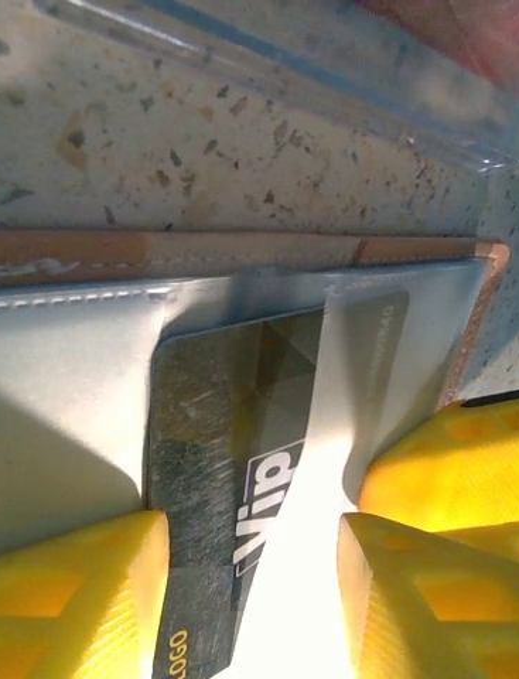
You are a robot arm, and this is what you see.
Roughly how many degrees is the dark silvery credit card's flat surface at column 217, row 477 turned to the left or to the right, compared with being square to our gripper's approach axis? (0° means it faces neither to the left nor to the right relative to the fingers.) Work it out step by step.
Normal (right, down, forward): [0.62, 0.37, -0.69]
Fingers: [-0.01, -0.46, 0.89]
Result: right by 38°

